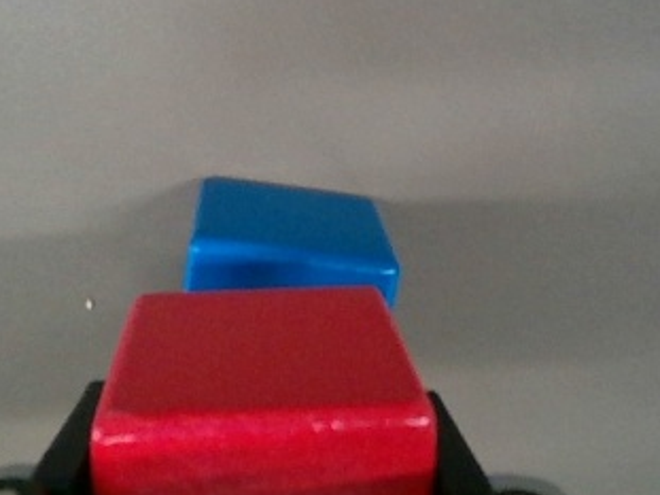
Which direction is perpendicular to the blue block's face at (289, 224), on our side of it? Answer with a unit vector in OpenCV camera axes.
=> [0.16, -0.89, -0.42]
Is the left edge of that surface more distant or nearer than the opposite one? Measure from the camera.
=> Nearer
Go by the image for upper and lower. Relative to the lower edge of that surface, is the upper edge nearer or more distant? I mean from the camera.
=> More distant
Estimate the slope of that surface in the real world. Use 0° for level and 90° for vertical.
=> 87 degrees
